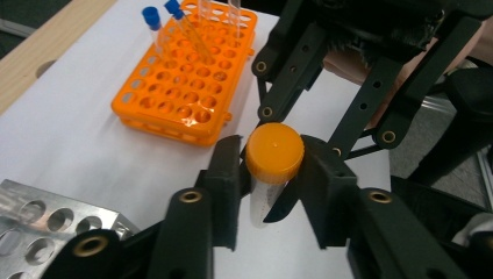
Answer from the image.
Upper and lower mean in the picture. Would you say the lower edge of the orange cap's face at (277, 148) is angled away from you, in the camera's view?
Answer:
Nope
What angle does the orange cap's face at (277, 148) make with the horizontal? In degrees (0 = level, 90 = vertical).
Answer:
3 deg
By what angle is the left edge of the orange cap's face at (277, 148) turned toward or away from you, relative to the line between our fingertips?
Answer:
3 deg toward me
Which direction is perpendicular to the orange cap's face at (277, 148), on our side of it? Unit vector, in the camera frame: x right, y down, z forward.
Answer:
x=0.05, y=-0.49, z=-0.87
